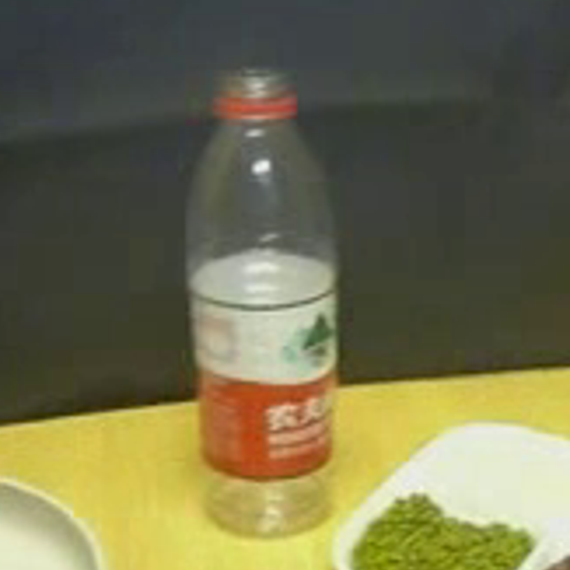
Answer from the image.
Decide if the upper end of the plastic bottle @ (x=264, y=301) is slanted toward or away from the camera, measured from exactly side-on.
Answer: toward the camera
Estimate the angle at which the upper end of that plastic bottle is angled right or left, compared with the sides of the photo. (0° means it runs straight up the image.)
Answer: left by 2 deg
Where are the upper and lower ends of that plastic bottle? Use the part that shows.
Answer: (x=252, y=71) and (x=270, y=533)
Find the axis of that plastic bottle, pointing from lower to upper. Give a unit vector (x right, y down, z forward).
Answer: (-0.02, -0.98, -0.21)
